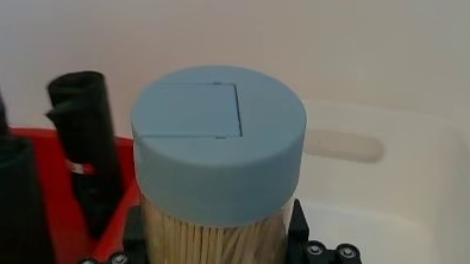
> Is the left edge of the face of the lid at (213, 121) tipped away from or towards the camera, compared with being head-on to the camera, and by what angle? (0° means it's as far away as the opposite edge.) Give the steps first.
Normal (right, down, forward): (0.05, -0.78, -0.62)
Result: 3° towards the camera
